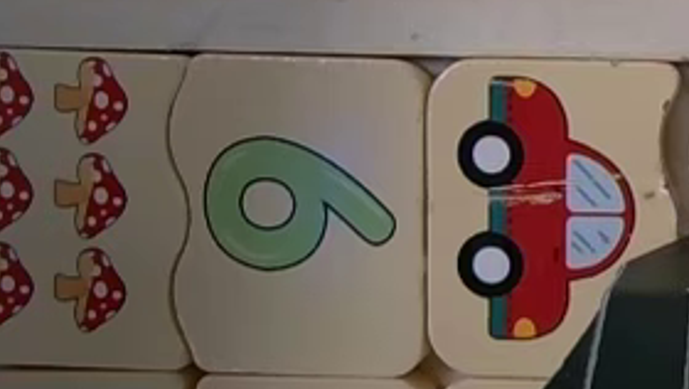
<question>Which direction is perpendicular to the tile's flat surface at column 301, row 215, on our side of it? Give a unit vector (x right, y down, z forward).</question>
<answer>x=-0.37, y=0.07, z=-0.93</answer>
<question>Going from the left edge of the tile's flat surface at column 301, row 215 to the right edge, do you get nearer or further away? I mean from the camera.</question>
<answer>Nearer.</answer>
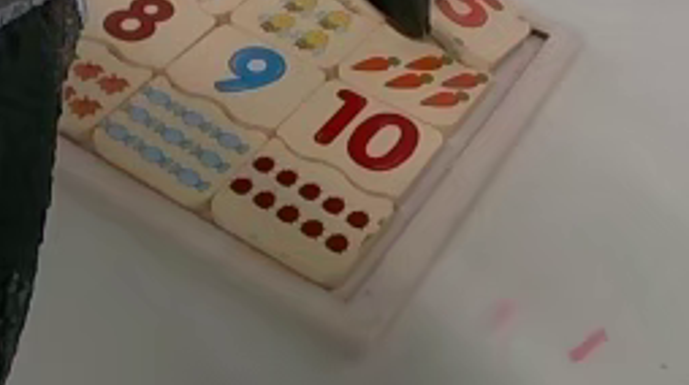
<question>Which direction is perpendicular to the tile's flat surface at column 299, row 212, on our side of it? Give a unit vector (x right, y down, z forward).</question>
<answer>x=0.08, y=-0.63, z=-0.78</answer>
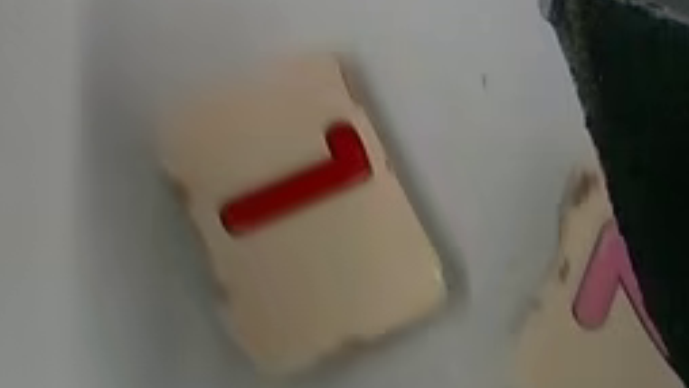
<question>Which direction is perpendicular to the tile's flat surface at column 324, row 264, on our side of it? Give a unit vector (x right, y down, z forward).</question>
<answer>x=0.25, y=-0.01, z=-0.97</answer>
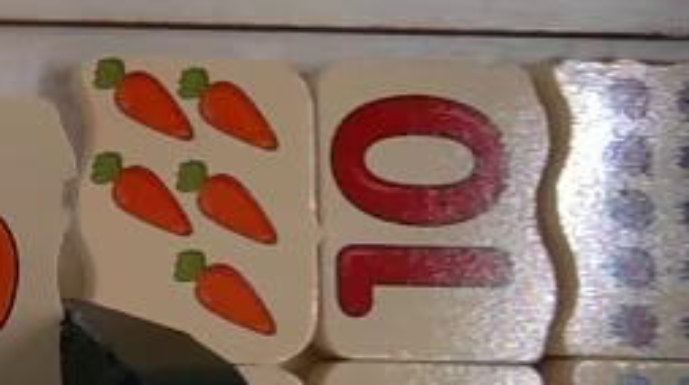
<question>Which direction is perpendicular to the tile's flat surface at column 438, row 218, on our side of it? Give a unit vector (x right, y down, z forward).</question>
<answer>x=0.44, y=-0.15, z=-0.88</answer>
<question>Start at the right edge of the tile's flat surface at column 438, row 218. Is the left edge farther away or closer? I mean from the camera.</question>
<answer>Closer.</answer>
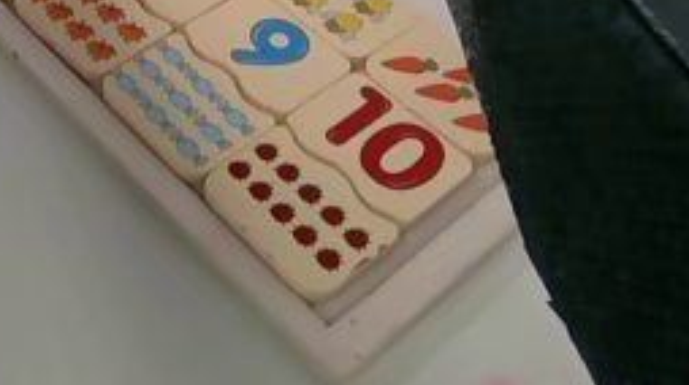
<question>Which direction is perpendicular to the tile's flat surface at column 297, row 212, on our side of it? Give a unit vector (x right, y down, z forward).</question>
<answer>x=0.18, y=-0.53, z=-0.83</answer>
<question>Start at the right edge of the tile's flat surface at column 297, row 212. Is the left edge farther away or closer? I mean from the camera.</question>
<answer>Closer.</answer>
